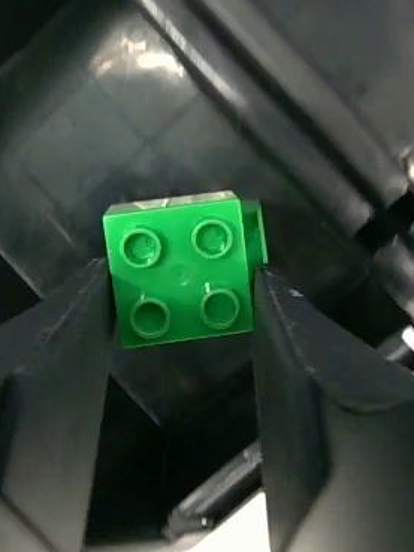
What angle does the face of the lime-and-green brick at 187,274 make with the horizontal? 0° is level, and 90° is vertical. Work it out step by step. Normal (right, down, forward): (0.02, 0.21, -0.98)
Up: (-0.08, 0.22, -0.97)
Result: 6 deg
